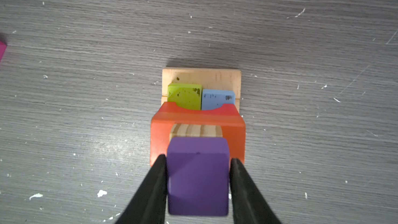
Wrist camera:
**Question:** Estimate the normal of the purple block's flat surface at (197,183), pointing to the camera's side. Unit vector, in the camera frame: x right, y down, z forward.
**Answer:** x=-0.03, y=0.25, z=-0.97

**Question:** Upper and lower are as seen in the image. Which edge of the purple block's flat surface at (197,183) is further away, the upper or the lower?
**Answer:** Lower.

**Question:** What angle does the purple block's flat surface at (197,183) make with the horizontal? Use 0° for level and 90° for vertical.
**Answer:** 5 degrees.

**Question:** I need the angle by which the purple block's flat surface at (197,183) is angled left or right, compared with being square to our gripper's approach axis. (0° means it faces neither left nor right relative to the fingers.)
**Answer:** 2 degrees left.

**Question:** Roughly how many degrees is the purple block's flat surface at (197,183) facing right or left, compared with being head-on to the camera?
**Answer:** 2 degrees left.

